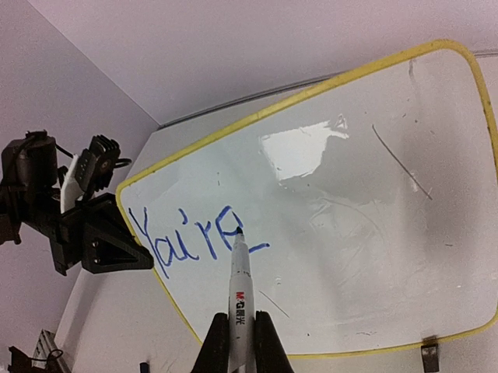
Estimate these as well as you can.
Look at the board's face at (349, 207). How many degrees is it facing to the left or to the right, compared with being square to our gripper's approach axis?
23 degrees left
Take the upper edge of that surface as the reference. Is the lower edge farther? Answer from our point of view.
Yes
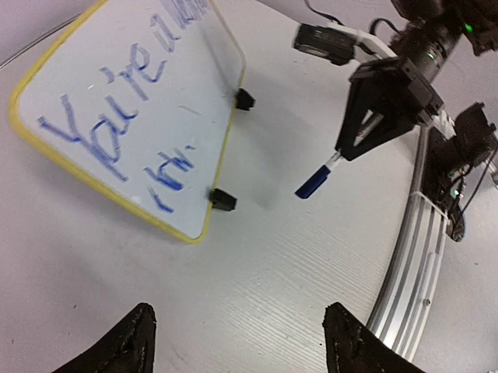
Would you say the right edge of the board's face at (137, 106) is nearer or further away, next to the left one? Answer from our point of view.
Further away
